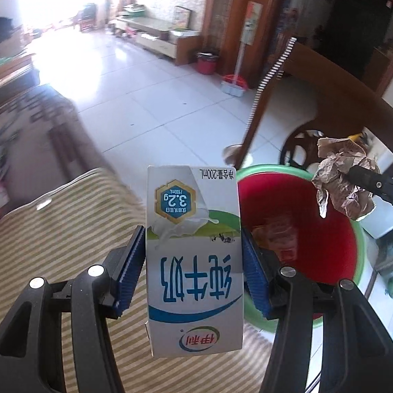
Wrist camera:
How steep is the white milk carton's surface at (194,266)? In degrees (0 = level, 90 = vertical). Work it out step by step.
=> Normal (right, down, forward): (0.14, -0.25, -0.96)
Up: (0.12, -0.52, -0.84)
Result: 17°.
